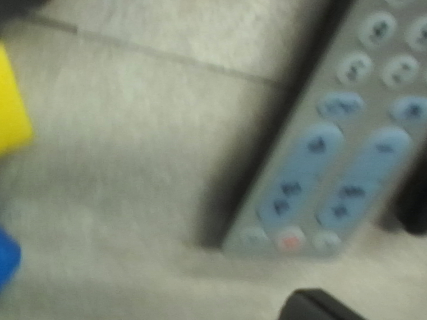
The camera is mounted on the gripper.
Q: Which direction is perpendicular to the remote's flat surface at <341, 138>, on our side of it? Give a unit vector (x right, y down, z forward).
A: [0.28, 0.54, -0.79]
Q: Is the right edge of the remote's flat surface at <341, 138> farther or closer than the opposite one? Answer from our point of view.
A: farther
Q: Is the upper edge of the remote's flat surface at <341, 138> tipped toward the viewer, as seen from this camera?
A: yes
